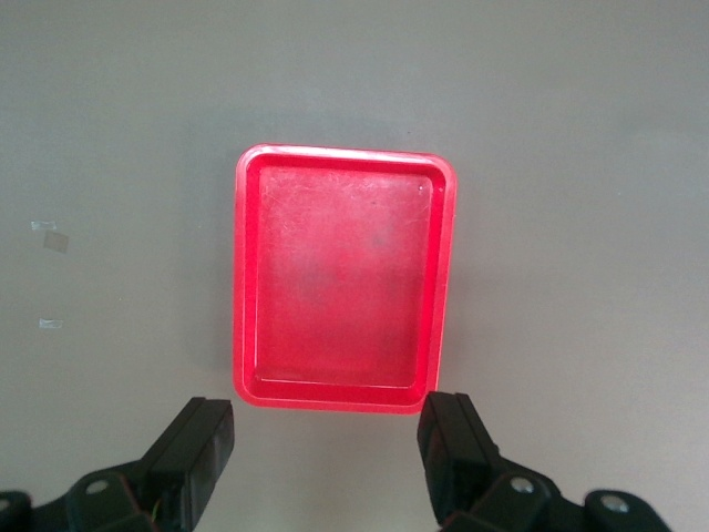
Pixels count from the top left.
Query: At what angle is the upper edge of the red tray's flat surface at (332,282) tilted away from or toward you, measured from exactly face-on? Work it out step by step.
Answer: Normal (right, down, forward): (0.00, 0.16, -0.99)
Result: toward by 11 degrees
